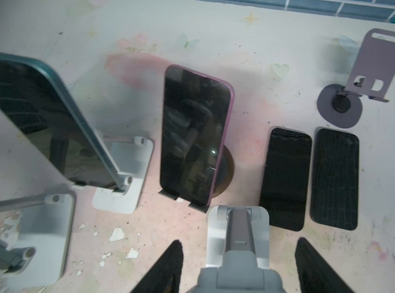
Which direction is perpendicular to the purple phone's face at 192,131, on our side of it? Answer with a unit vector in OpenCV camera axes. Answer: x=-0.41, y=0.37, z=-0.83
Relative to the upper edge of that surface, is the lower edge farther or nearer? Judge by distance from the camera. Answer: farther
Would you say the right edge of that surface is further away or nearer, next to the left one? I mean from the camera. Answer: nearer
